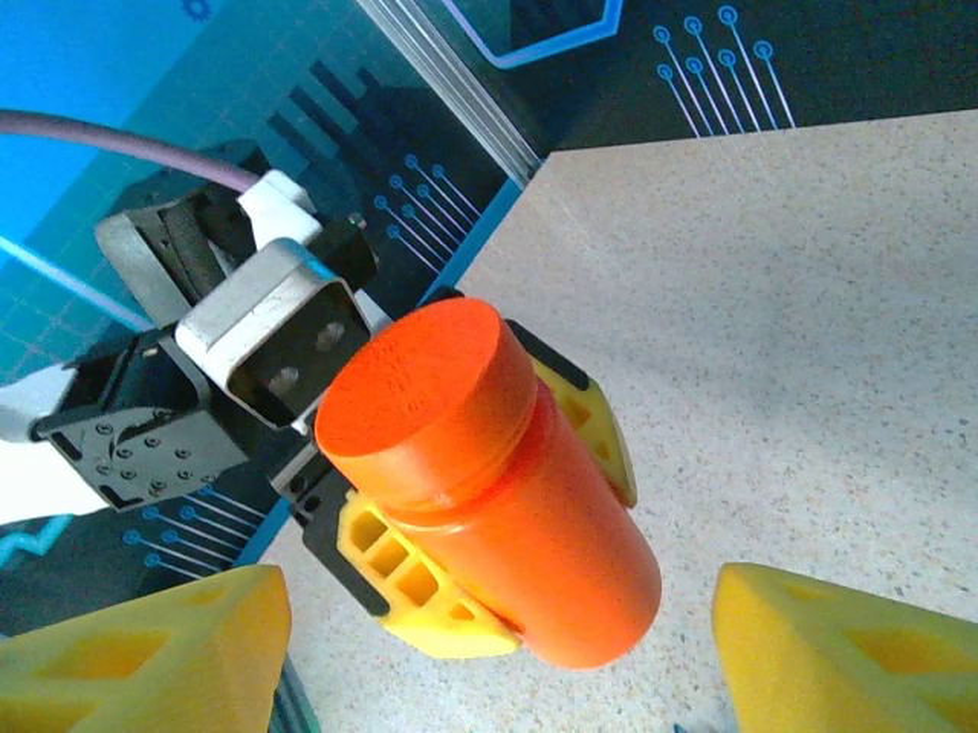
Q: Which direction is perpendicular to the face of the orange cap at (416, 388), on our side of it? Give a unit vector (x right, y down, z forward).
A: [-0.44, -0.71, -0.54]
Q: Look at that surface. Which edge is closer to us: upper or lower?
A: lower
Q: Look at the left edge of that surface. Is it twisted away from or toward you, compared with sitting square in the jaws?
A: away
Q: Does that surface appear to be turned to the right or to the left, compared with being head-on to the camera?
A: left
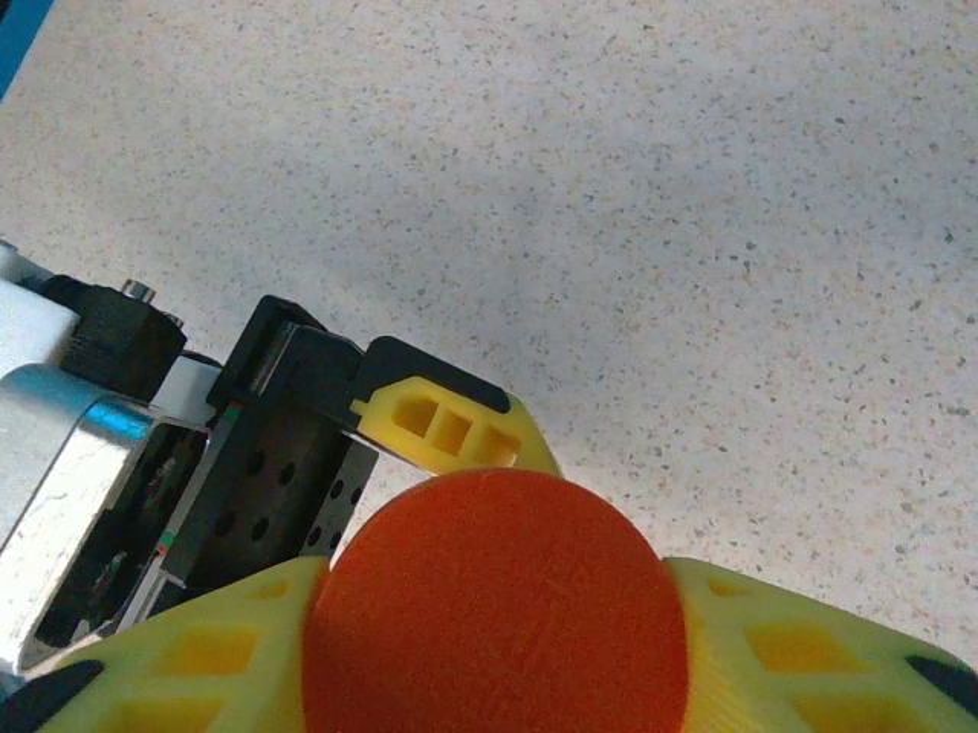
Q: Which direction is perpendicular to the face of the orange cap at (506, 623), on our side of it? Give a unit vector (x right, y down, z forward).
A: [0.06, -0.40, -0.92]
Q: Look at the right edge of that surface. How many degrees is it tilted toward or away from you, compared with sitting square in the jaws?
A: 5° away
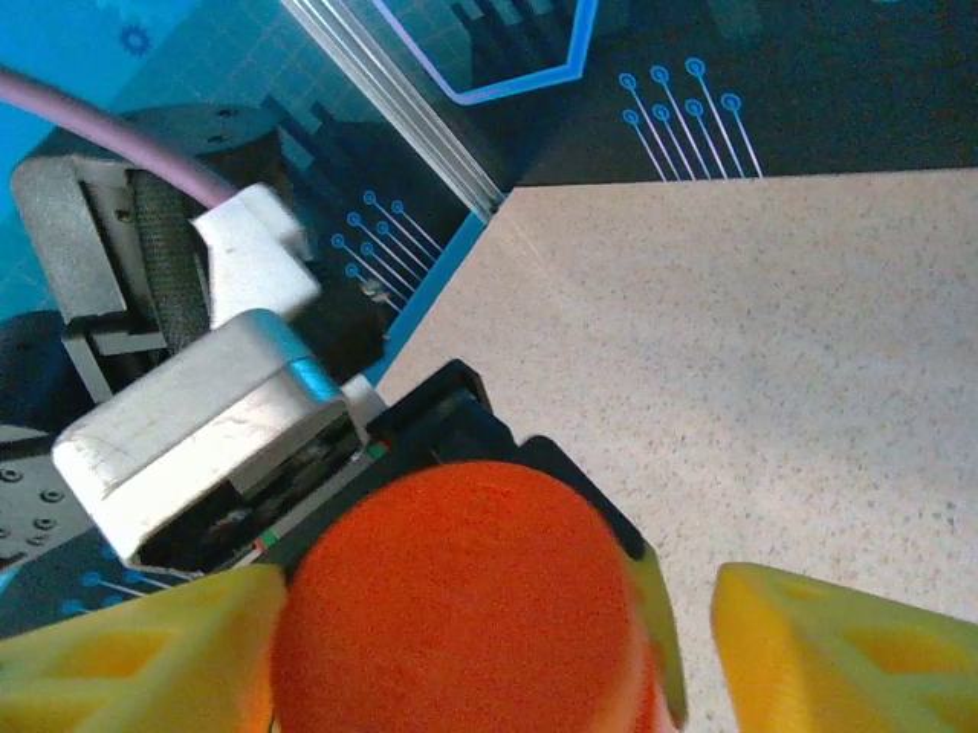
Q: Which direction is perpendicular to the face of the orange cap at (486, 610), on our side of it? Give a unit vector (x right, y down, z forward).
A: [-0.16, -0.73, -0.66]
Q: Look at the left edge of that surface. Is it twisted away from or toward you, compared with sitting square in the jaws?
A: away
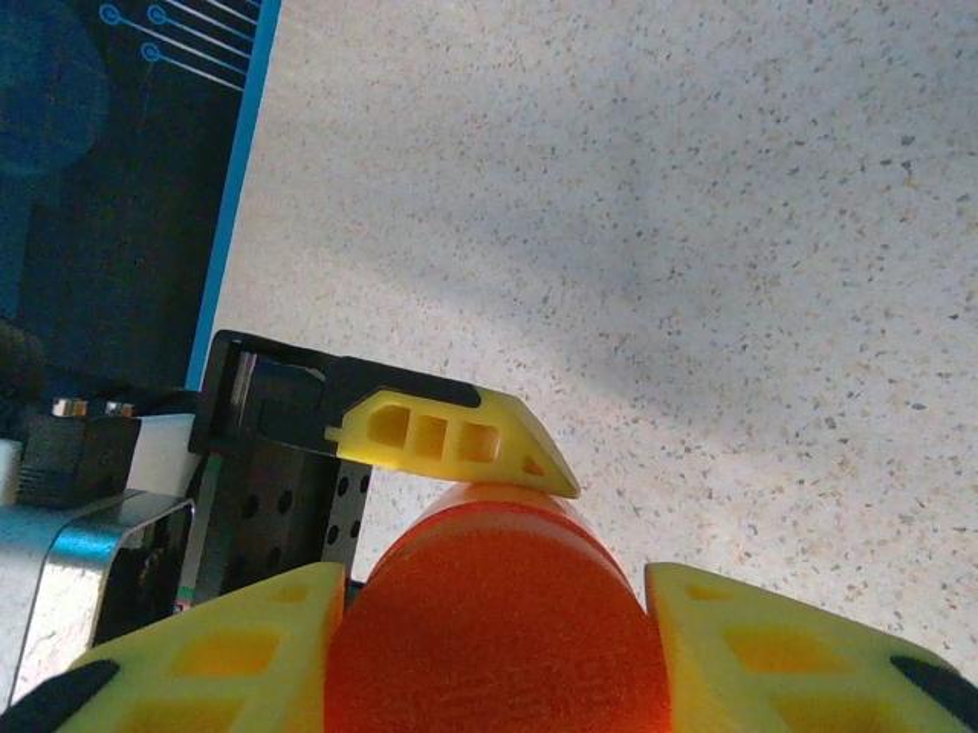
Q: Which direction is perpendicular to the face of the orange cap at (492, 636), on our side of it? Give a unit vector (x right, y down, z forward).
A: [0.00, -0.18, -0.98]
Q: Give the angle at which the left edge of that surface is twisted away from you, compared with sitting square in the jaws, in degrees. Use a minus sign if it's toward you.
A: -1
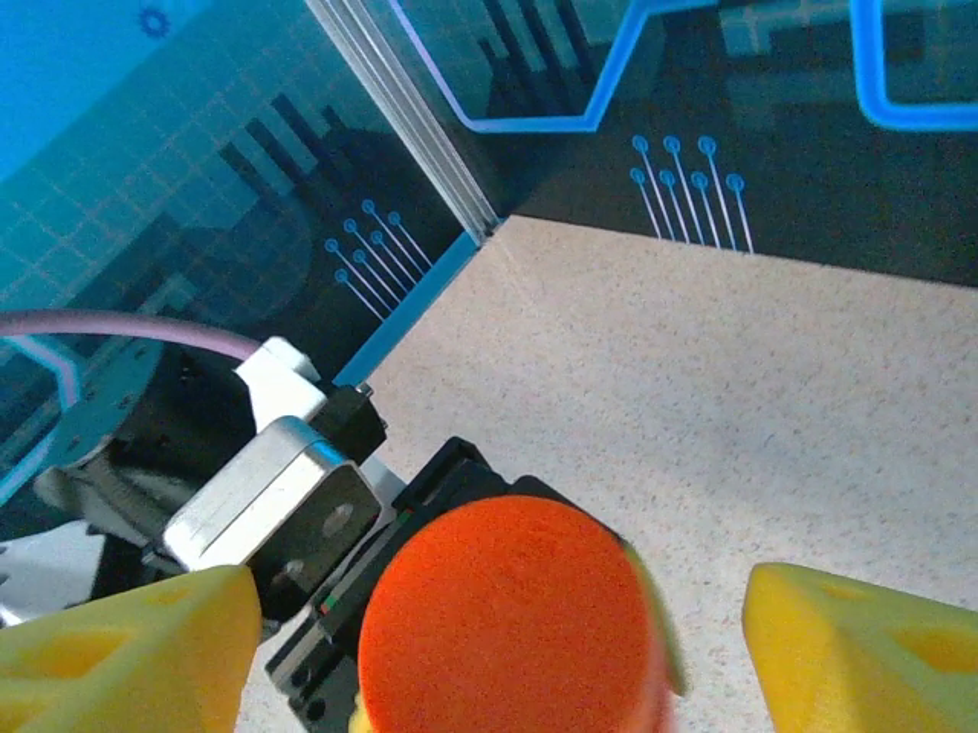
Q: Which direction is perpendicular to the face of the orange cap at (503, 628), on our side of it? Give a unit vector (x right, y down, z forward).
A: [-0.19, -0.65, -0.73]
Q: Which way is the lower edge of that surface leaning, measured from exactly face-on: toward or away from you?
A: toward
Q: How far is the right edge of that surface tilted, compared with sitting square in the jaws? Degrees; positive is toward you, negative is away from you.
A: 10
